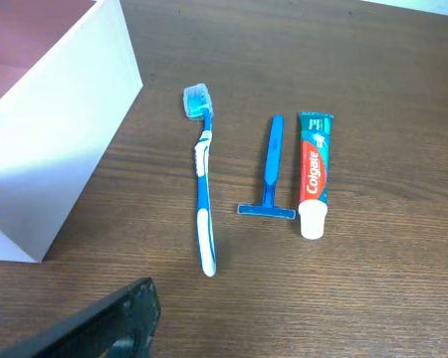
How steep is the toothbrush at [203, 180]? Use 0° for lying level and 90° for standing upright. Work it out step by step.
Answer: Ends: upper [201, 83]; lower [205, 277]
Axis, lower to upper (right, down, forward): x=-0.05, y=-0.77, z=0.63
Up: x=-0.04, y=-0.62, z=-0.78
Result: 0 deg
